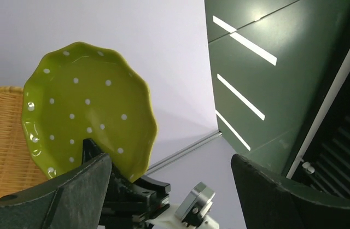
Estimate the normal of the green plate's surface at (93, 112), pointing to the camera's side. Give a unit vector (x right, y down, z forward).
x=-0.28, y=-0.01, z=-0.96
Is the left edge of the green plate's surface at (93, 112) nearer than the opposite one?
No.
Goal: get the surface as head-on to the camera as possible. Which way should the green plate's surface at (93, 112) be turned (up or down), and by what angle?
Turn it down by 1 degree.
